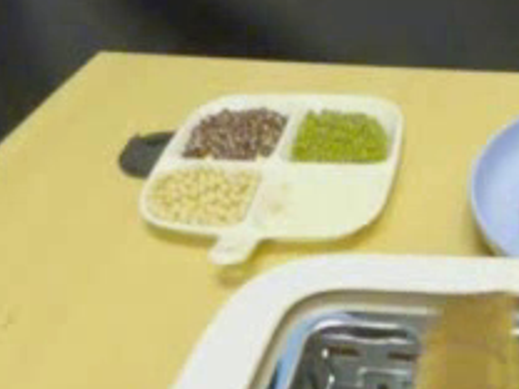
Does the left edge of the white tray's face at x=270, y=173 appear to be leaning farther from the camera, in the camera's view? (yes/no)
Yes.

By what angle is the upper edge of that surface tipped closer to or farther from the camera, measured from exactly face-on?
Farther from the camera by 53°.

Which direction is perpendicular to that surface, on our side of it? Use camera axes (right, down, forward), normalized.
x=-0.15, y=-0.78, z=-0.61

